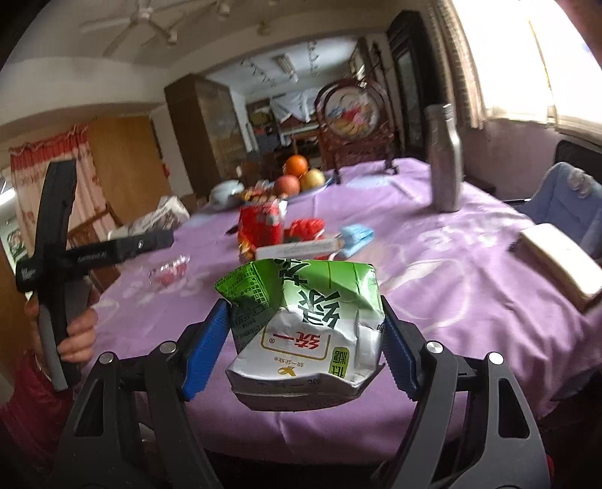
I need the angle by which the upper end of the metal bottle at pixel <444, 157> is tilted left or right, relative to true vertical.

right by 2 degrees

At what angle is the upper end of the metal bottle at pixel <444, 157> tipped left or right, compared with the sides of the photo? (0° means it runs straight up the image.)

left by 3 degrees

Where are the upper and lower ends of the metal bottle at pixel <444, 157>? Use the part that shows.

<439, 104> and <445, 212>

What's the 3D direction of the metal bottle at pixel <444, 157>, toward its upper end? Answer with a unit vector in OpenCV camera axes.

[-0.15, -0.91, -0.38]

